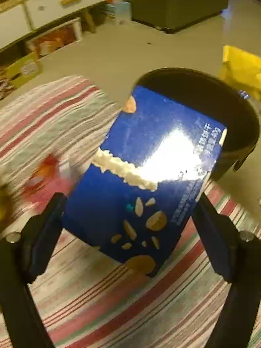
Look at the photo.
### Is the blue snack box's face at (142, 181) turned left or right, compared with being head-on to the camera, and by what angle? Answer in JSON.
{"direction": "left", "degrees": 1}

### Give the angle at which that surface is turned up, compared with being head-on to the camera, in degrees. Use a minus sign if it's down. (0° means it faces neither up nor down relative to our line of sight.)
3

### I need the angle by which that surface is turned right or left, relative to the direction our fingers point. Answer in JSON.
{"direction": "left", "degrees": 7}

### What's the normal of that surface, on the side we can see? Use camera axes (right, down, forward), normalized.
[-0.08, -0.09, -0.99]

